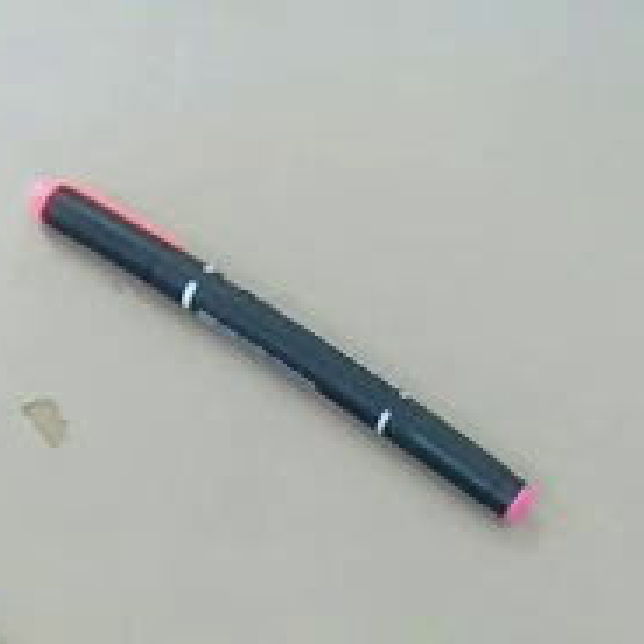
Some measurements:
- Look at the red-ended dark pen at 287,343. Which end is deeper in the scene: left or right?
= left
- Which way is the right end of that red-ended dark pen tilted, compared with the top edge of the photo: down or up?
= down
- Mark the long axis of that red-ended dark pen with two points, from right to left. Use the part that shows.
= 527,512 and 37,190
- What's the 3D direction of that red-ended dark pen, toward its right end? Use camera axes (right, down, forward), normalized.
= x=0.80, y=0.53, z=-0.30
